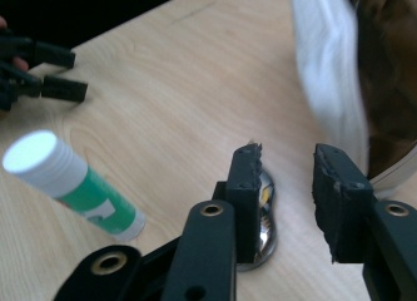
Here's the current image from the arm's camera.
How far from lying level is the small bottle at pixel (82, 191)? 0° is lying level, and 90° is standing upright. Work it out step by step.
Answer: Ends: left (13, 143); right (140, 232)
Axis, right to left (right, down, forward): (-0.27, -0.58, -0.77)
Up: (-0.28, -0.61, -0.75)
Result: 88 deg.
